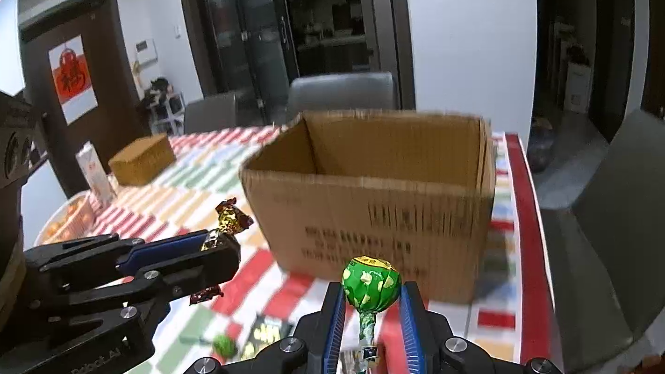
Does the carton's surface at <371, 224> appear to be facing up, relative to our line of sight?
no
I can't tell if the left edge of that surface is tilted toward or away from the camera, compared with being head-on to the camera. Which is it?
away
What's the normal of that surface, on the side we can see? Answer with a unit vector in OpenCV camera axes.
[-0.40, 0.59, -0.70]
